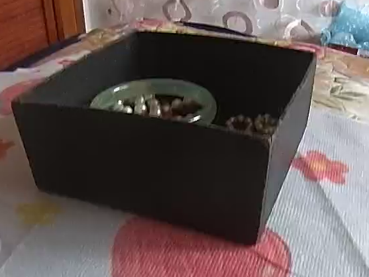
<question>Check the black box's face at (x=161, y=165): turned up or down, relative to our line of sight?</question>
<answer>down</answer>
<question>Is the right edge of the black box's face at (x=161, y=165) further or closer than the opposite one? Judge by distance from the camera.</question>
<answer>closer</answer>
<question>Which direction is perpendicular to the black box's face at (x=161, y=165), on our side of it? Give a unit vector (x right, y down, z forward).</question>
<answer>[-0.40, 0.46, -0.79]</answer>
